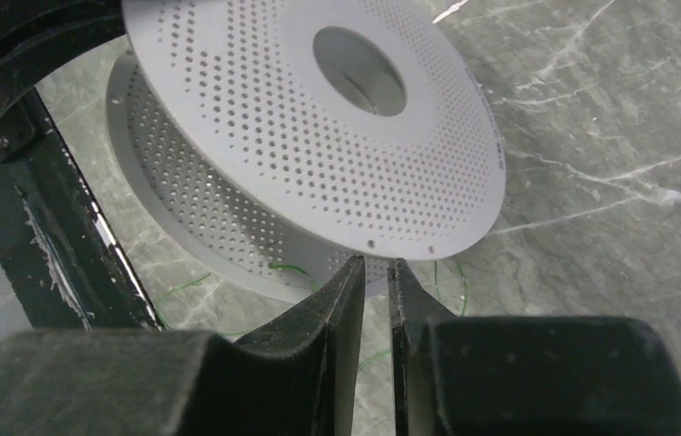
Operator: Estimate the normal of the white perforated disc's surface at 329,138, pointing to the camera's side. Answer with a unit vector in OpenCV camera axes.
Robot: (0.49, -0.40, -0.78)
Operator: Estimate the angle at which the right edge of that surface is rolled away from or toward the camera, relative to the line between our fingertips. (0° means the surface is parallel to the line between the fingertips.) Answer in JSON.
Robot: {"direction": "away", "degrees": 36}
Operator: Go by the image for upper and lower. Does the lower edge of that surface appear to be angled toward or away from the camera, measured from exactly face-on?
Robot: toward
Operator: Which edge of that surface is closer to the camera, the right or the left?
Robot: the left edge
